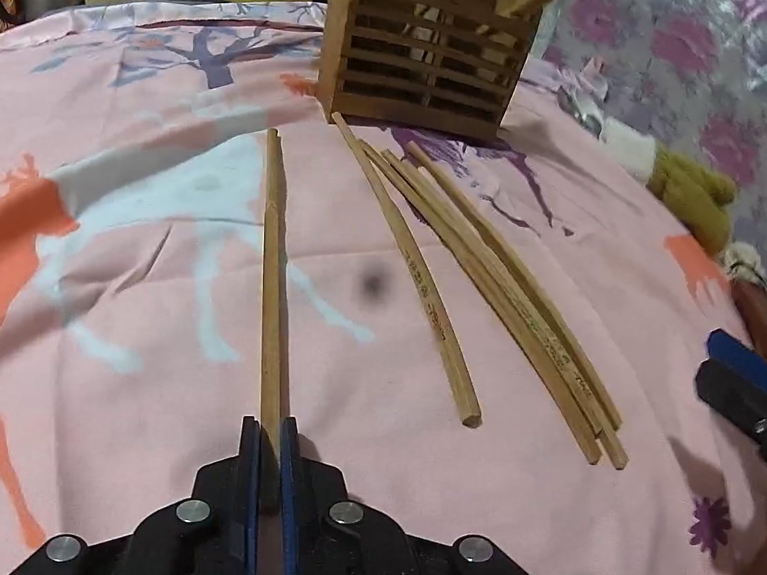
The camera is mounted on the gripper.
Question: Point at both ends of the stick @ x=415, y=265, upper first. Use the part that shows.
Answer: x=338, y=111 and x=476, y=426

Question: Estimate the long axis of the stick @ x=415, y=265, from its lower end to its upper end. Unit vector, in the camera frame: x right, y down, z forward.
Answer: [-0.27, -0.76, 0.58]

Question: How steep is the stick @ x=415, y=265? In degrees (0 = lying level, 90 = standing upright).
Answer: 1 degree

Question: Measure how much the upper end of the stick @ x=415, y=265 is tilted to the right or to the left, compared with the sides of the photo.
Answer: left by 24 degrees

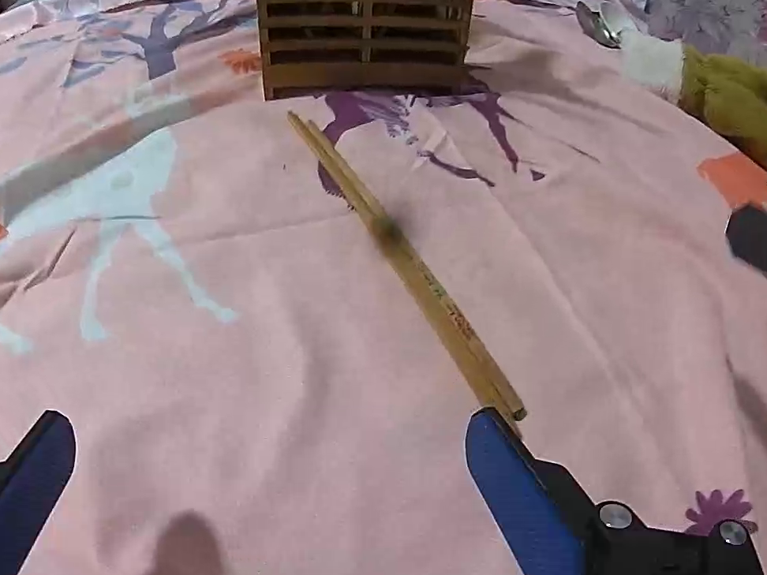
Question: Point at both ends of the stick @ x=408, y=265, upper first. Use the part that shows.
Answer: x=292, y=110 and x=514, y=426

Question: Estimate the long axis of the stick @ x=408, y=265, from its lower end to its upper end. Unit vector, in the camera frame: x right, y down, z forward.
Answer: [-0.46, -0.71, 0.54]

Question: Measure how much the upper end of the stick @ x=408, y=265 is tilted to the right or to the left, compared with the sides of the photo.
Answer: left by 35 degrees

